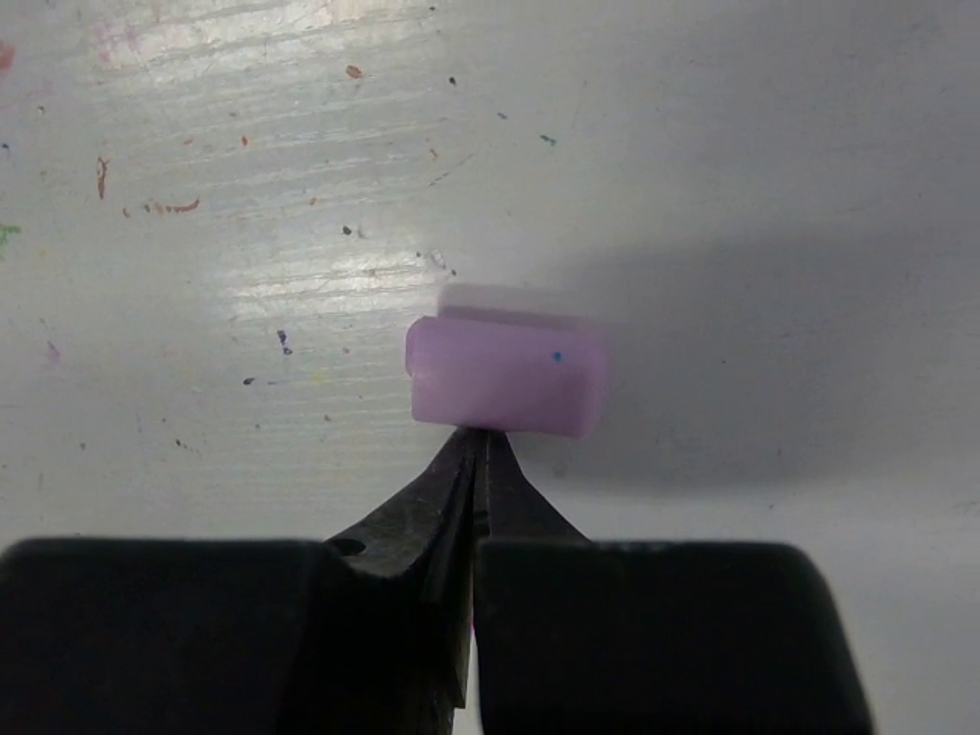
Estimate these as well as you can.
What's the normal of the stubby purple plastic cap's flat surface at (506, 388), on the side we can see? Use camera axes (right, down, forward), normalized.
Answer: x=-0.11, y=0.43, z=-0.90
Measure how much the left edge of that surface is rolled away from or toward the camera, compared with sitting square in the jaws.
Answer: away by 4°
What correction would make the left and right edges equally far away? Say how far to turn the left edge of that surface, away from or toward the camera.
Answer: turn it toward the camera by 5°
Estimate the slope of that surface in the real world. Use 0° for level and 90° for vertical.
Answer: 1°
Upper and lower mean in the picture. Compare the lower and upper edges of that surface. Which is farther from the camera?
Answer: lower
